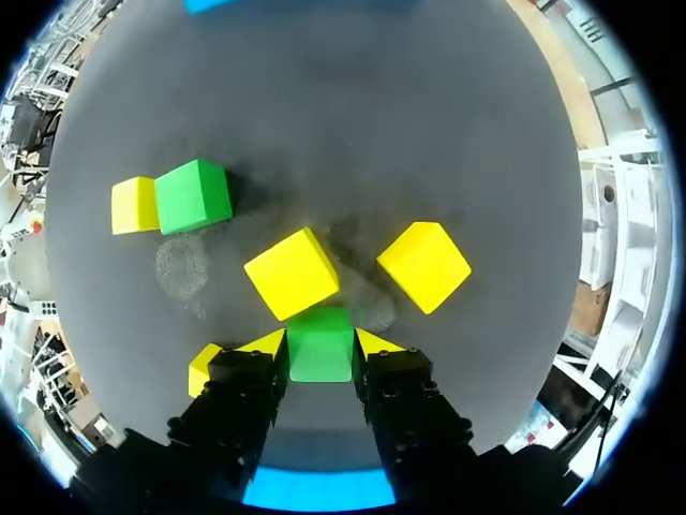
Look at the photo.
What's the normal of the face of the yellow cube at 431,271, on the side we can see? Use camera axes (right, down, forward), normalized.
[-0.09, 0.19, -0.98]

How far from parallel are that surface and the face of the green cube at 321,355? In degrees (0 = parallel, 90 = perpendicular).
7 deg

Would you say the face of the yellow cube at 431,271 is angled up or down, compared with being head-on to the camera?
down

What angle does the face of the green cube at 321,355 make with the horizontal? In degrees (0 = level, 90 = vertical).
1 deg

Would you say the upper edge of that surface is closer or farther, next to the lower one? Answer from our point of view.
closer

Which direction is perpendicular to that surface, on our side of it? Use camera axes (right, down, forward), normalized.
[0.02, 0.15, -0.99]

